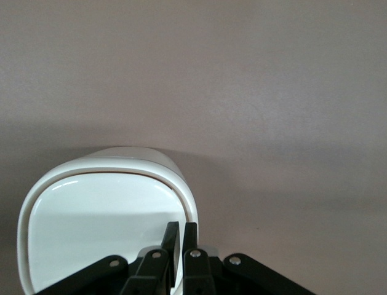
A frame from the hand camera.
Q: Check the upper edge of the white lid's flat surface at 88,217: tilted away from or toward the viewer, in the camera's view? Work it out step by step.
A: Normal (right, down, forward): [0.12, 0.10, -0.99]
Result: toward
